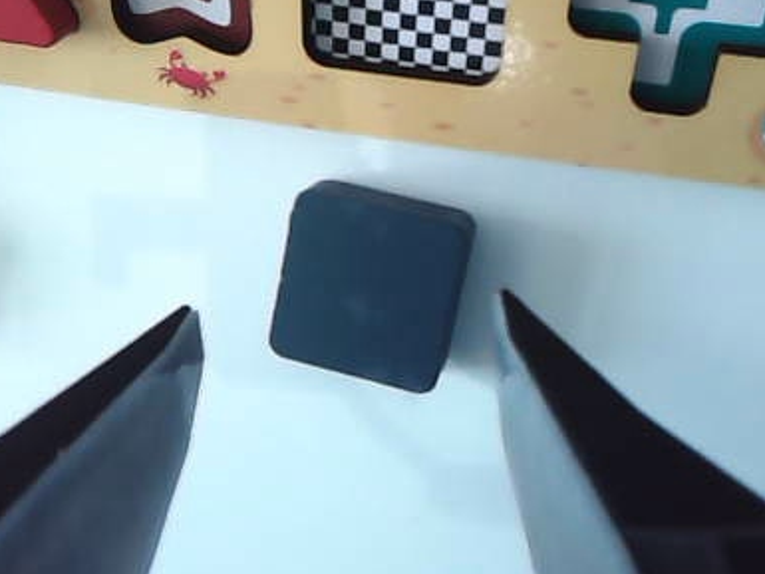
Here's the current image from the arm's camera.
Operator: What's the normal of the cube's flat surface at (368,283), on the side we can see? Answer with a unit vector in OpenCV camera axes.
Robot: x=-0.21, y=0.29, z=-0.93
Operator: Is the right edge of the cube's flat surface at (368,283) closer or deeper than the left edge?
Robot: closer
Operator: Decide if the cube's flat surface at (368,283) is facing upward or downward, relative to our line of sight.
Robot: downward
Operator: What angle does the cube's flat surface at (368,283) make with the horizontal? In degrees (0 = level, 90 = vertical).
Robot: 3°
